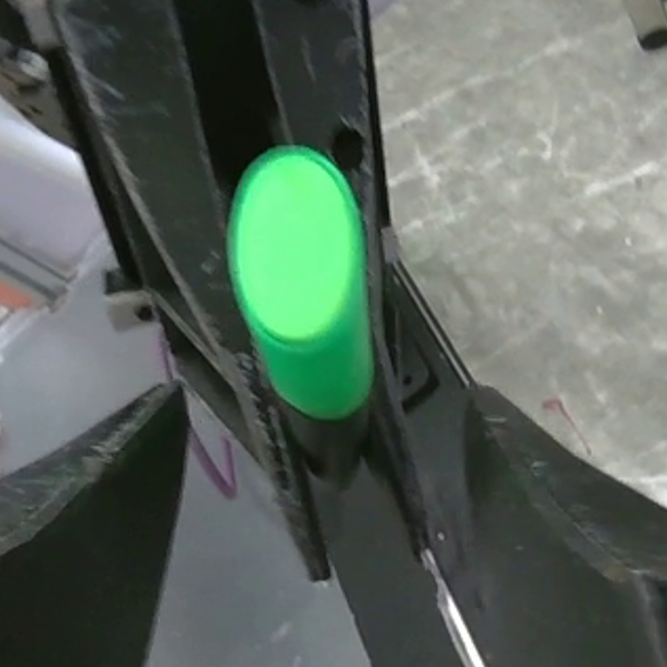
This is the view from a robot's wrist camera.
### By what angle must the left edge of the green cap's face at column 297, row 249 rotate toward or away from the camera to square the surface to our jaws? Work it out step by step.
Normal (right, down, forward): [-0.17, -0.02, -0.98]
Line between the fingertips: [1.00, 0.00, -0.03]
Result: Turn it 8 deg toward the camera.

